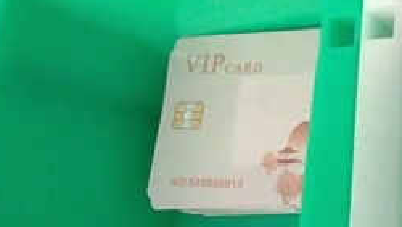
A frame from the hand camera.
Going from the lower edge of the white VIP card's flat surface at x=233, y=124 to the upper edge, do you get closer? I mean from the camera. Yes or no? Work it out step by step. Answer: Normal (right, down, forward): (-0.63, -0.21, -0.75)
Result: no
